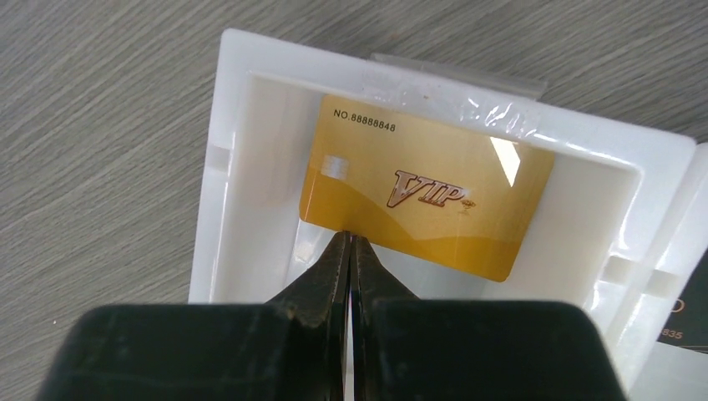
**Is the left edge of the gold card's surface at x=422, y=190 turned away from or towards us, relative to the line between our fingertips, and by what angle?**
11° away

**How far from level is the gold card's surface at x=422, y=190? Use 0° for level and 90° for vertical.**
2°

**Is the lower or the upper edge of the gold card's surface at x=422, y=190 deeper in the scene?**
Lower

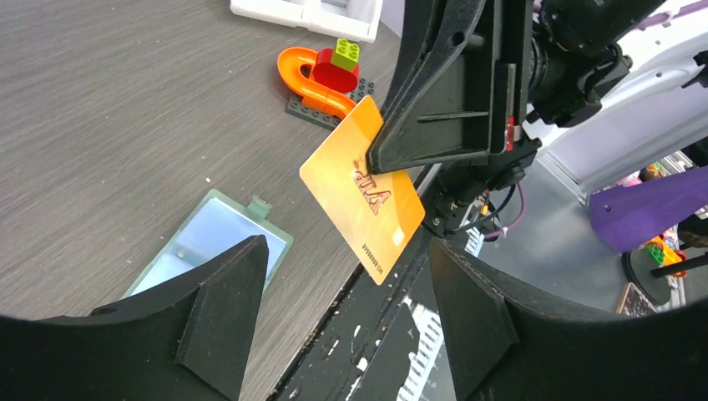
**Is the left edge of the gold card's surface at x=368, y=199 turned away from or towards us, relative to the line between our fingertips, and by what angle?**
44° towards

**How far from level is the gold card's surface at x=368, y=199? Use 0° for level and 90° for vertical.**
36°

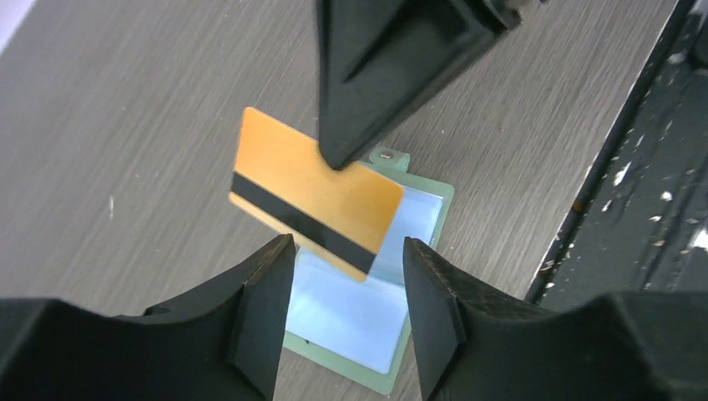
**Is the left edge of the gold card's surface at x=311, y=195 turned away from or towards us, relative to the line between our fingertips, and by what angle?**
24° away

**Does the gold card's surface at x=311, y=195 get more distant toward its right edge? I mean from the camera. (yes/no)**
No

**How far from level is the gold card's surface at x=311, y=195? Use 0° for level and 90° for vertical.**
31°

